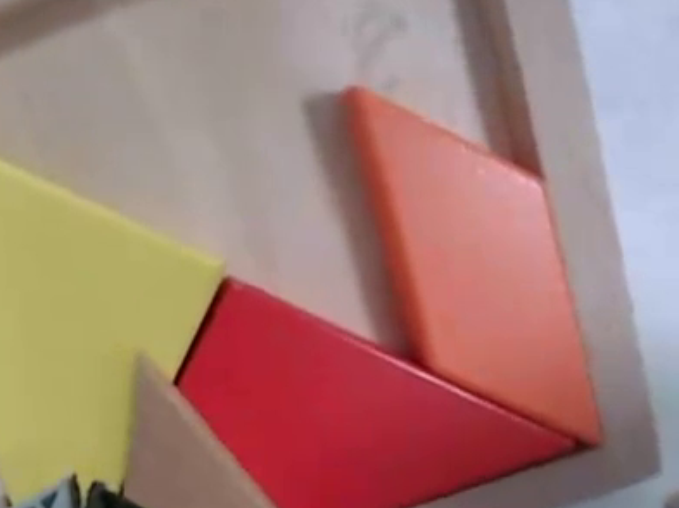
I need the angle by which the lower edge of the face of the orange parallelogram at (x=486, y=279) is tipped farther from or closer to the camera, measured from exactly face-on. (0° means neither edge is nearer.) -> Farther from the camera by 8°.
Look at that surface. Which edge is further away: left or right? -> The right edge.
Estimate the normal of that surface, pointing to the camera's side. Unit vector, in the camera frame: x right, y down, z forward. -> [0.32, 0.08, -0.94]
